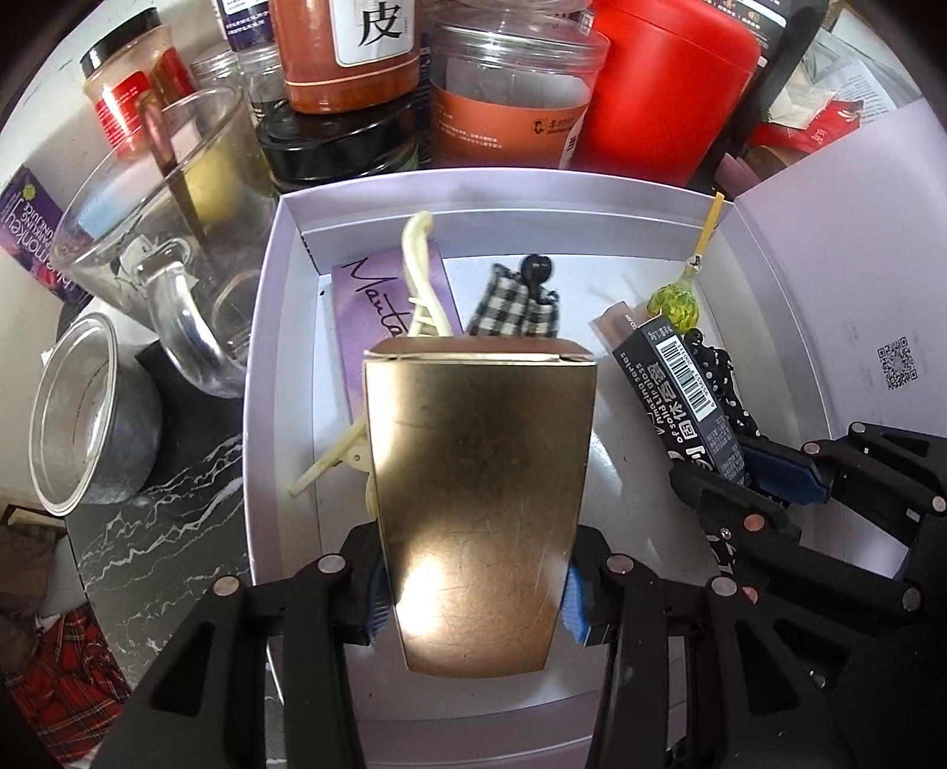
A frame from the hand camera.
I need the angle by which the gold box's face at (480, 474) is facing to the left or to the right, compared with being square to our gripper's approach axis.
Left by 1 deg.
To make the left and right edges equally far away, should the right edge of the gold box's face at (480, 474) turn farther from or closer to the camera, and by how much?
Turn it closer to the camera by 1 deg.
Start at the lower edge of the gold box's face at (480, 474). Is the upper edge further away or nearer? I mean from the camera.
Nearer.
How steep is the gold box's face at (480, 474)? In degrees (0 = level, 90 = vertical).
32 deg.
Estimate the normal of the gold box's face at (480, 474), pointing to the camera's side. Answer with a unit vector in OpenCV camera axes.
x=0.00, y=0.22, z=-0.98
